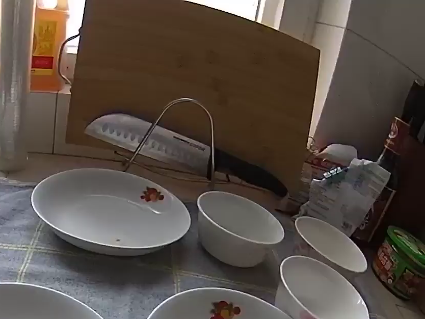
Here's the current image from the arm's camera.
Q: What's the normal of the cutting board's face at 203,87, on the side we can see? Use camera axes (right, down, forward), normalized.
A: (0.29, 0.08, -0.95)
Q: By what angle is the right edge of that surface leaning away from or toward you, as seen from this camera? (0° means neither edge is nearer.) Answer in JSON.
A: {"direction": "away", "degrees": 16}
